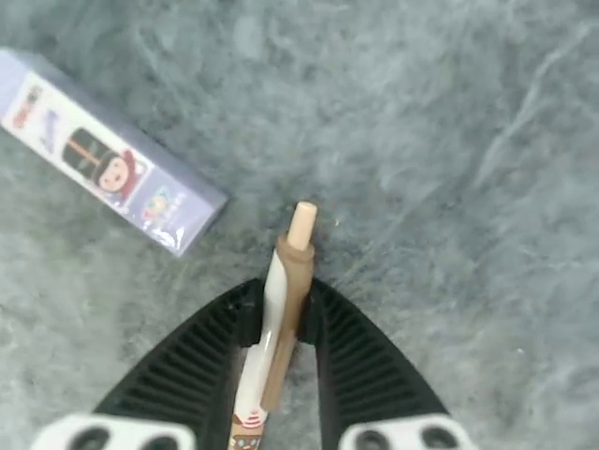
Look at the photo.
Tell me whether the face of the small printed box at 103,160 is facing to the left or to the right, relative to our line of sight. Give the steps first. Normal (right, down, forward): x=-0.07, y=0.25, z=-0.97
Result: left
